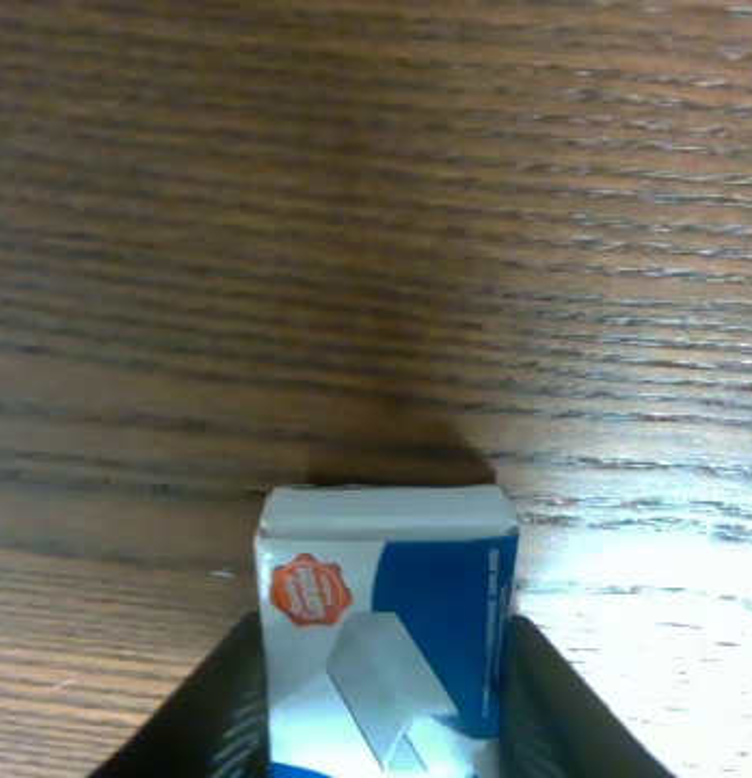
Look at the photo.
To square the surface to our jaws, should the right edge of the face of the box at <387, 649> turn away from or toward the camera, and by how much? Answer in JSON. {"turn": "away", "degrees": 1}
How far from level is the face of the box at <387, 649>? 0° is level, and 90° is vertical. 5°.
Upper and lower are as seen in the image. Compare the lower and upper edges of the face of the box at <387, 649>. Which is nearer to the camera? Upper.
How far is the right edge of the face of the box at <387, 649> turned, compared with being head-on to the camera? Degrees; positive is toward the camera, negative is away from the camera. 2
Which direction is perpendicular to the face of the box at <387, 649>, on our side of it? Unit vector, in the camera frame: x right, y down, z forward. (-0.05, 0.18, -0.98)
